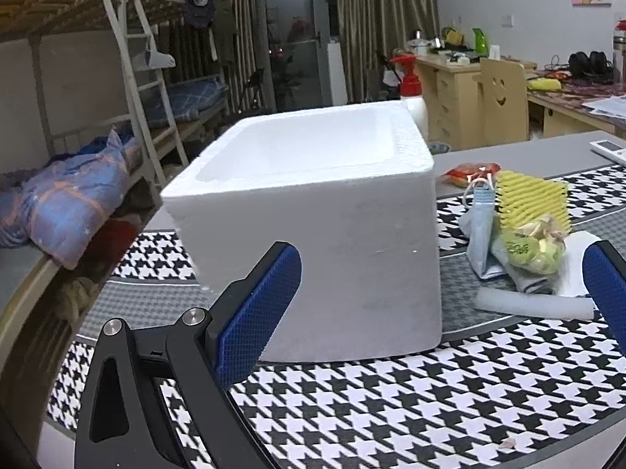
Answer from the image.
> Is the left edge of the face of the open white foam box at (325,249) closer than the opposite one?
no
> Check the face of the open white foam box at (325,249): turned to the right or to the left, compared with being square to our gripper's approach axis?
to the right
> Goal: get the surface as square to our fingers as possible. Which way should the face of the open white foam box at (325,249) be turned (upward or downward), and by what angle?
turn it 4 degrees upward
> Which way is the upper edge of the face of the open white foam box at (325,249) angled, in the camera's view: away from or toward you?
toward me
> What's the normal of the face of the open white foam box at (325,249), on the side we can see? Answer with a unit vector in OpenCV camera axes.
[-0.18, 0.56, -0.81]
